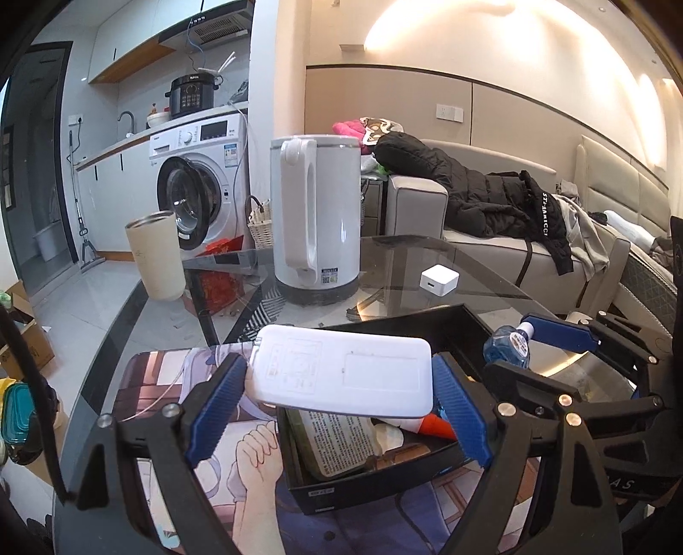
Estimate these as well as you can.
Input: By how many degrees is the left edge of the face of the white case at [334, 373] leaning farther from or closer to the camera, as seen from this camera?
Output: 1 degree closer to the camera
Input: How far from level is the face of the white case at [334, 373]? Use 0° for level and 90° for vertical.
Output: 26 degrees
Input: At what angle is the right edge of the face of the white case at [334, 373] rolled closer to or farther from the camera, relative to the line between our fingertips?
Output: 1 degree farther from the camera
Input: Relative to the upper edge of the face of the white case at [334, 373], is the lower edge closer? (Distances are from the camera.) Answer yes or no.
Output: Yes
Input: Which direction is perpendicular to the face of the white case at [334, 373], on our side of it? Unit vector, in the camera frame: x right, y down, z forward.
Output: x=0.03, y=-0.60, z=-0.80
